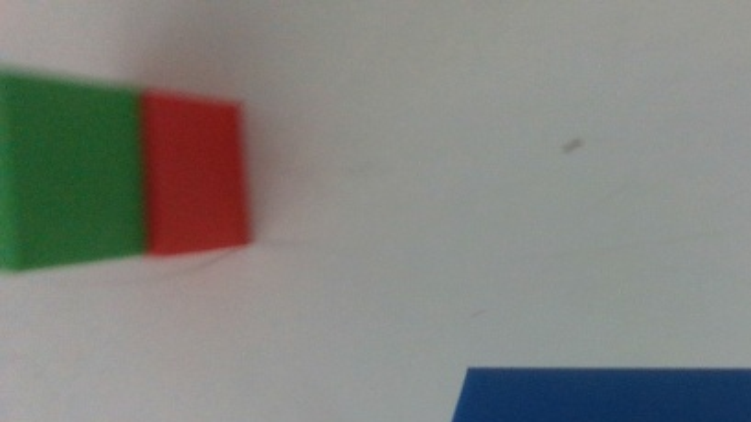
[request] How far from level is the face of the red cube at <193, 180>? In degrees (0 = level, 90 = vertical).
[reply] 86°.
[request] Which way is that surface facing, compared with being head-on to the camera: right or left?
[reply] Right.
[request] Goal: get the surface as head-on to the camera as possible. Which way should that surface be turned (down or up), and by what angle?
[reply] 0°.
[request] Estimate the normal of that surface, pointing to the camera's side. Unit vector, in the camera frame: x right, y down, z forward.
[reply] (0.92, 0.02, -0.40)
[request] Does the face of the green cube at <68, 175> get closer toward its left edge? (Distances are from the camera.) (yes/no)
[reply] Yes.
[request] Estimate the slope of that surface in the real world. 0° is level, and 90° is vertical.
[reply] 84°.
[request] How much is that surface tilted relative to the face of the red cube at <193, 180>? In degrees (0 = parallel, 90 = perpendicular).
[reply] 3°.
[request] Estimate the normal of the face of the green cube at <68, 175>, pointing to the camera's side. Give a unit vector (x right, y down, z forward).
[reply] (0.90, 0.02, -0.44)
